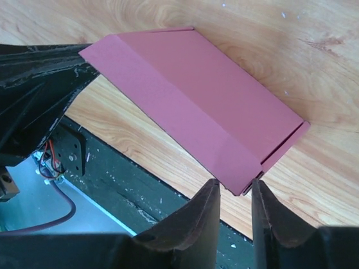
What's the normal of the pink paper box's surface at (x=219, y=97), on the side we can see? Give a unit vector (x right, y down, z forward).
[0.33, -0.68, -0.65]
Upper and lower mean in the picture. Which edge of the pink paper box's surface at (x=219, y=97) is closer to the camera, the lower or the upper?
The lower edge
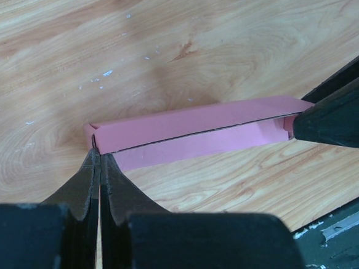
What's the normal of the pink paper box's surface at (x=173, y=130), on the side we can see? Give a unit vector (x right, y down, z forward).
[0.11, -0.80, -0.59]
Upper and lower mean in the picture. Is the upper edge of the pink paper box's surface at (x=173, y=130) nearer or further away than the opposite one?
Further away
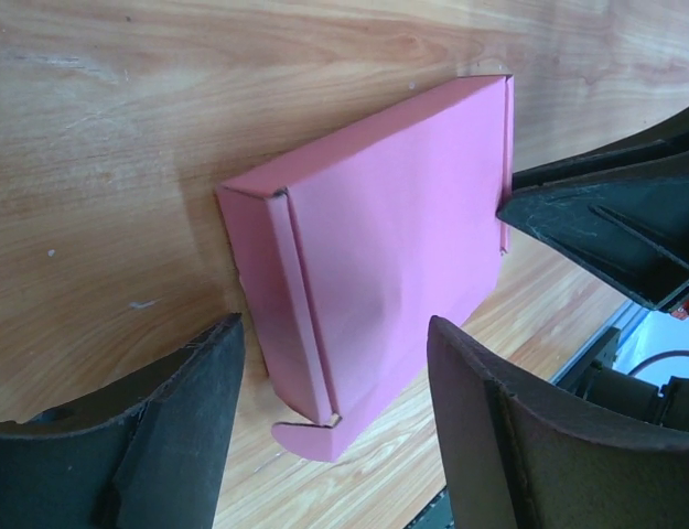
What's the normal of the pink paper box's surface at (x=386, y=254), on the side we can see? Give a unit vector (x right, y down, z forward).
[0.74, 0.21, -0.63]
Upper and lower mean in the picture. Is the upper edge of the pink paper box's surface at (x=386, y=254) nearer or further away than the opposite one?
Nearer
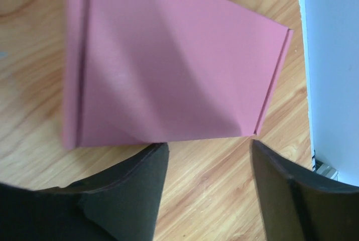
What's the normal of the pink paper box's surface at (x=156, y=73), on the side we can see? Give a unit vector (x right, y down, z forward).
[0.39, 0.37, -0.84]
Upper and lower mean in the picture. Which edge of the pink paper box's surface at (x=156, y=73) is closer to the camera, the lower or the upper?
The upper edge
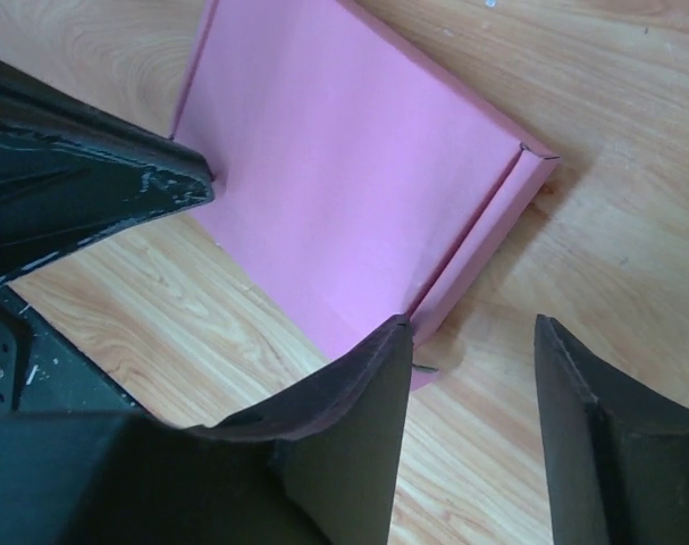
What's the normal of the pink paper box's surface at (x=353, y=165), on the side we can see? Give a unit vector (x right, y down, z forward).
[-0.62, 0.19, -0.76]
